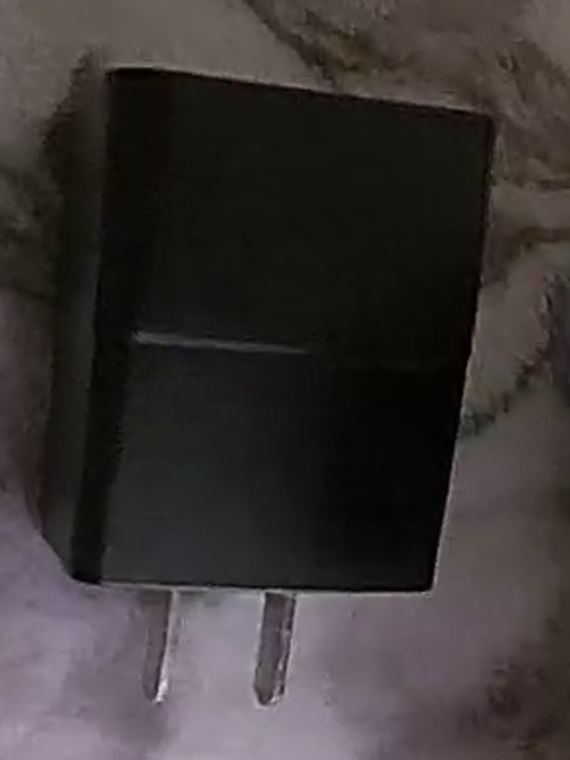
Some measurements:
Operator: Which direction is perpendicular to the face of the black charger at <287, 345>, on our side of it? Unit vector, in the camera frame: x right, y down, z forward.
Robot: x=0.28, y=0.09, z=-0.95
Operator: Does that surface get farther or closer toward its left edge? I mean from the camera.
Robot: Closer
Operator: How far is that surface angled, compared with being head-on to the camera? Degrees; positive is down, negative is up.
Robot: 4
